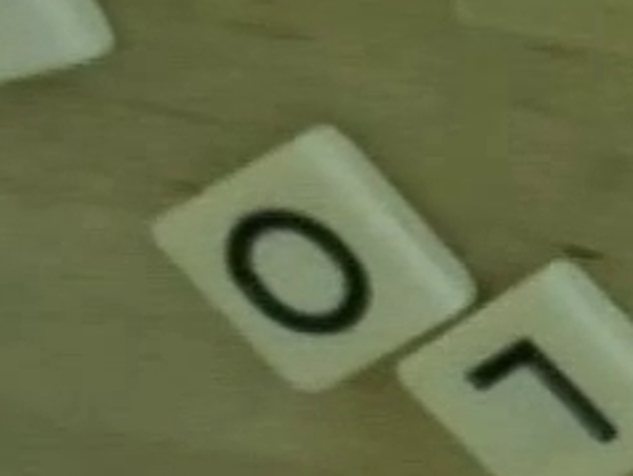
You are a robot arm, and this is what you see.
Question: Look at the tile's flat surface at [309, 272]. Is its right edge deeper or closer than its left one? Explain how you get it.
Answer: Normal (right, down, forward): [-0.49, 0.38, -0.78]
Result: Closer

